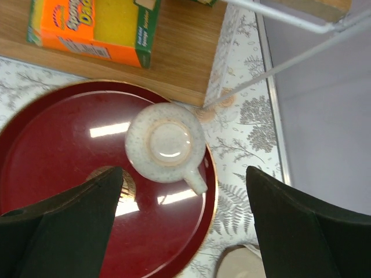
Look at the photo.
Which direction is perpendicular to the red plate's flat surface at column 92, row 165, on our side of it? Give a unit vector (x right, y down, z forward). (0.17, 0.03, -0.98)
